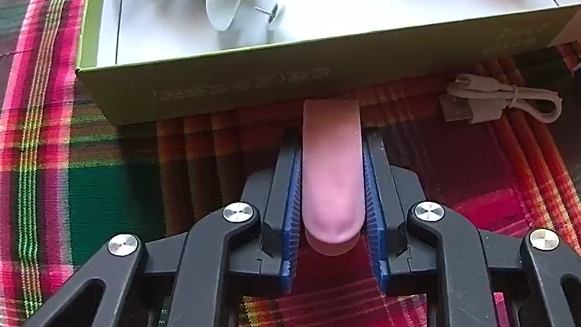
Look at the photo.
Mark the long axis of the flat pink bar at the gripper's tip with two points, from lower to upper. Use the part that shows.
(335, 256) and (330, 99)

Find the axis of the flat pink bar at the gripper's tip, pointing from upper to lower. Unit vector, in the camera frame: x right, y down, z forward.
x=-0.02, y=0.93, z=-0.37

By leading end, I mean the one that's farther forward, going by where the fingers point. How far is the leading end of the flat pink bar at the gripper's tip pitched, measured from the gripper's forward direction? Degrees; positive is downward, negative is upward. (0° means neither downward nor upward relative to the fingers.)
-35

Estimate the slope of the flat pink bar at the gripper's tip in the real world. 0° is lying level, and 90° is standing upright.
2 degrees

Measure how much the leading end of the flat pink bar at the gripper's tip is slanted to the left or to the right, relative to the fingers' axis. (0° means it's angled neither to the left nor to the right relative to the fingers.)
left by 2 degrees

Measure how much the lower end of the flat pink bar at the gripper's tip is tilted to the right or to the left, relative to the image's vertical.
right by 2 degrees

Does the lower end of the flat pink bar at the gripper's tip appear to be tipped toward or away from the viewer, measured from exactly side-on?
toward

